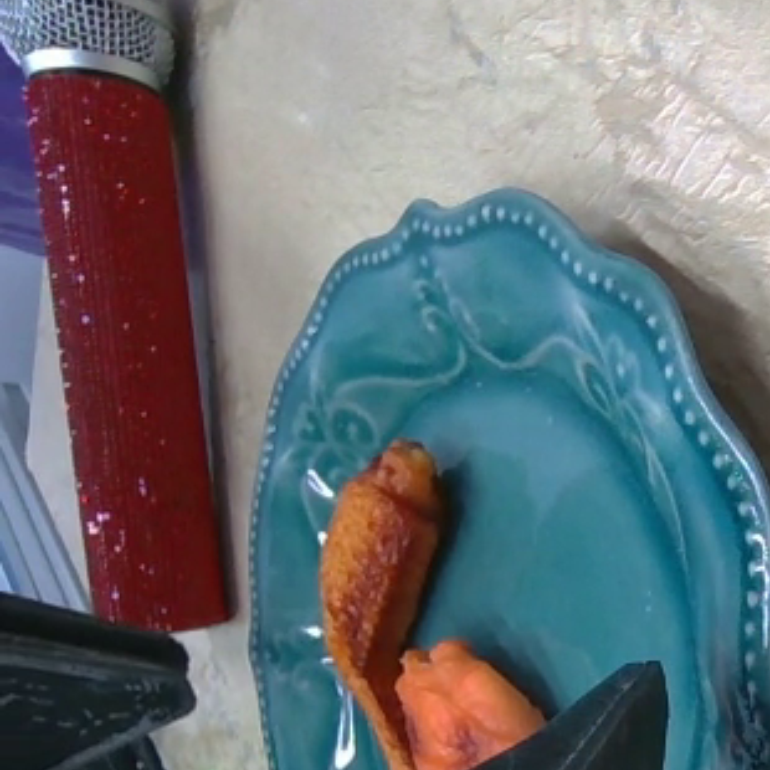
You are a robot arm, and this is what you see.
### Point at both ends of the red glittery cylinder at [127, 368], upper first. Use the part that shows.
[81, 71] and [167, 632]

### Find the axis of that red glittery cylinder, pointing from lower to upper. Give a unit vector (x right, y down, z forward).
x=-0.09, y=-0.99, z=0.14

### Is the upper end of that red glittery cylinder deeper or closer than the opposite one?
Deeper

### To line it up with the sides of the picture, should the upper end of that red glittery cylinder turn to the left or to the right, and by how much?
Turn it to the right by 9 deg

